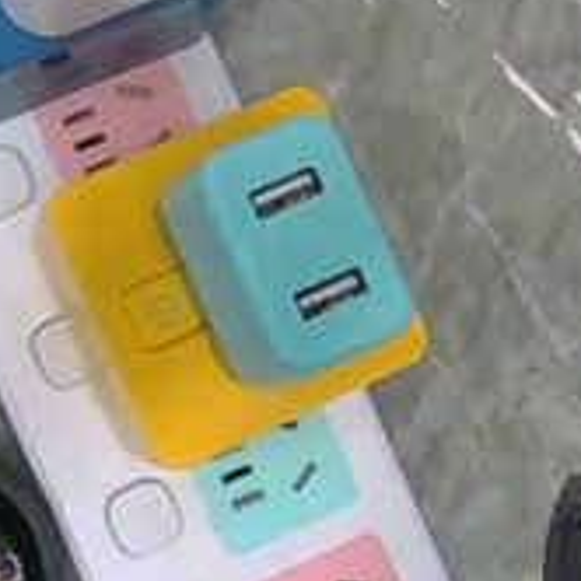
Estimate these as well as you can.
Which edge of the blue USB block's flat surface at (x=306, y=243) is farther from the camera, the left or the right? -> Right.
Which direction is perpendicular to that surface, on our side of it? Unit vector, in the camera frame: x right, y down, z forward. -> x=0.20, y=0.01, z=-0.98
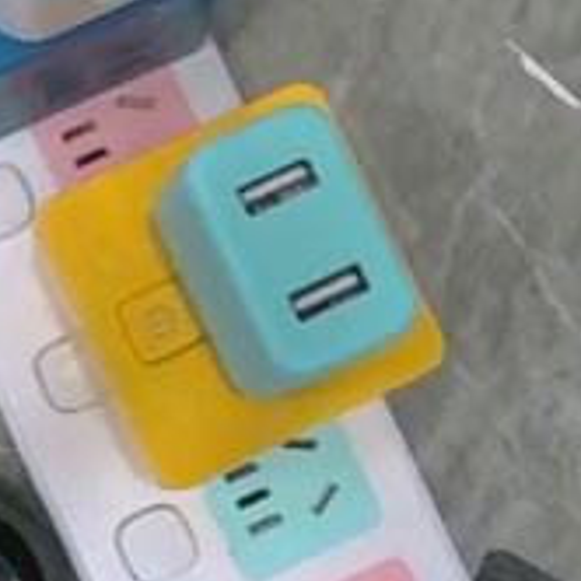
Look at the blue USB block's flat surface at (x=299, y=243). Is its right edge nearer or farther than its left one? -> Farther.
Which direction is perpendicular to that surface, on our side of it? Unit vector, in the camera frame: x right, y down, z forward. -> x=0.15, y=0.01, z=-0.99
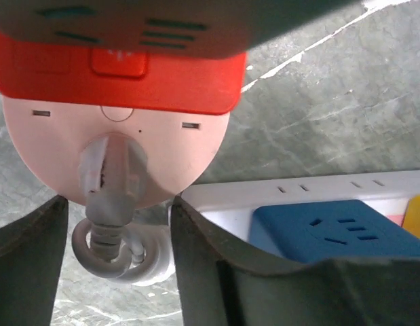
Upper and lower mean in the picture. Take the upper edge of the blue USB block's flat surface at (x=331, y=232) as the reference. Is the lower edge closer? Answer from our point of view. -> Yes.
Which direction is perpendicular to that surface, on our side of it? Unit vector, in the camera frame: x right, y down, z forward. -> x=0.01, y=-0.95, z=-0.33
